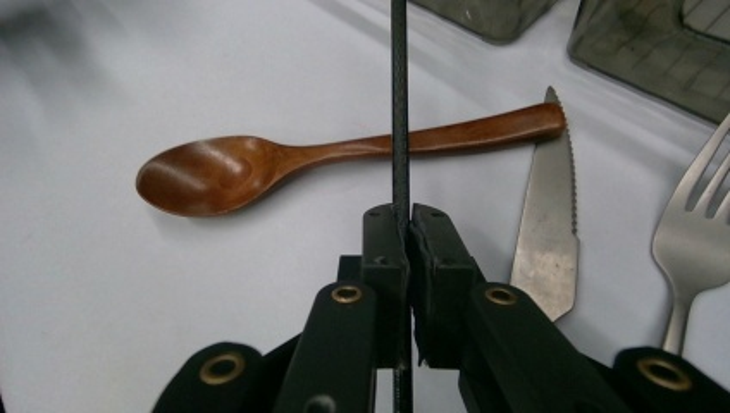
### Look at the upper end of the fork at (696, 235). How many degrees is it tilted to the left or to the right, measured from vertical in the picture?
12° right

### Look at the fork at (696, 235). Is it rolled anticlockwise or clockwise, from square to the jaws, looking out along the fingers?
clockwise

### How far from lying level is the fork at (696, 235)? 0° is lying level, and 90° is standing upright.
2°

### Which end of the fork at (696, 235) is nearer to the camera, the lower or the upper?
lower

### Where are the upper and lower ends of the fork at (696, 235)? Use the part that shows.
(723, 114) and (671, 351)

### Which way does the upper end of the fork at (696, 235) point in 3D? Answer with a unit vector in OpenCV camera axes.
(0.44, -0.85, 0.29)

